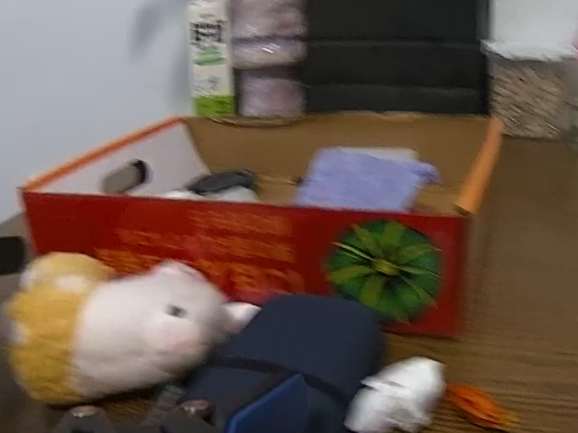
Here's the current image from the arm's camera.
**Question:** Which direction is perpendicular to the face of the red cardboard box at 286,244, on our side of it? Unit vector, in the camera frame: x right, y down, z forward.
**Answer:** x=-0.41, y=0.42, z=-0.81

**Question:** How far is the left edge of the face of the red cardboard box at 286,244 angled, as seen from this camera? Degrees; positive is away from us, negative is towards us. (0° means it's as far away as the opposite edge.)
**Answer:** 27

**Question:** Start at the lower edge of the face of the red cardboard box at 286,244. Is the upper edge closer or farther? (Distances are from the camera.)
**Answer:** Closer.

